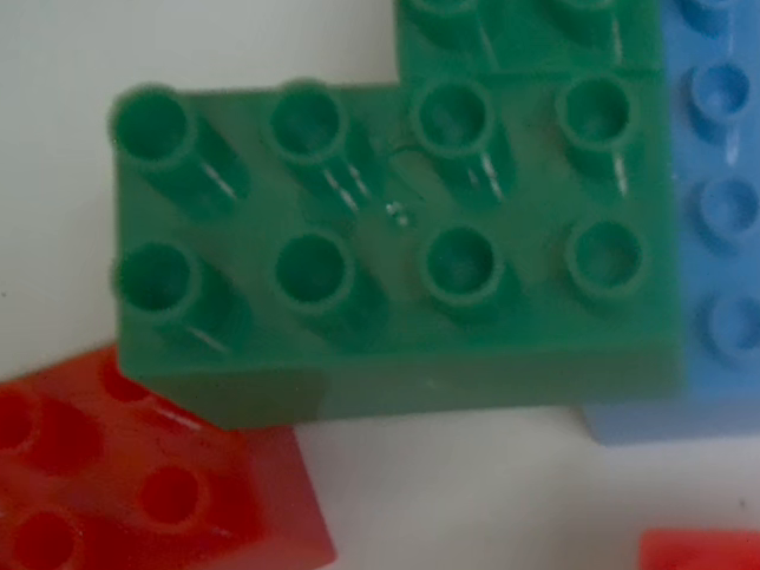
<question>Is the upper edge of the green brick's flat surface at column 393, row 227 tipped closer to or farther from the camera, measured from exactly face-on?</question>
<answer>farther</answer>
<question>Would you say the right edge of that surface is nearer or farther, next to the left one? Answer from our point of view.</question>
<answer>nearer</answer>
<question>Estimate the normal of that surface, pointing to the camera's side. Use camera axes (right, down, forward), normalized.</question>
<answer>(-0.35, -0.36, -0.86)</answer>
